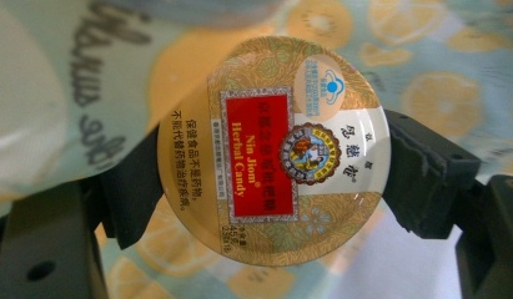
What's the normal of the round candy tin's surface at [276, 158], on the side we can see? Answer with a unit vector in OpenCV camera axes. x=-0.02, y=0.06, z=-1.00
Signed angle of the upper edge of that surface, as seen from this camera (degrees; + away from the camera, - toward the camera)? -5
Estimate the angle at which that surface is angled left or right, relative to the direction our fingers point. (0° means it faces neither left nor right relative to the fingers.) 3° left
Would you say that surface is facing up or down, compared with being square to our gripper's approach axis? Up
